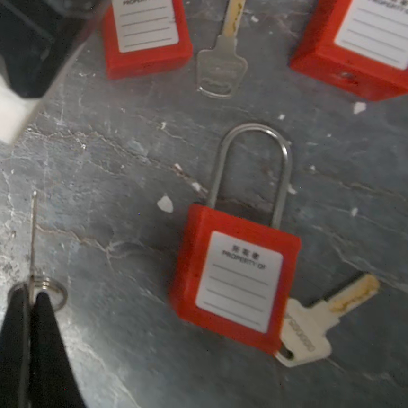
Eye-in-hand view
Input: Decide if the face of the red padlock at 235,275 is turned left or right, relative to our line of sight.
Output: Right.
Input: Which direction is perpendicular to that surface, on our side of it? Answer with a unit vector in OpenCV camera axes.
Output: (0.29, 0.06, -0.96)
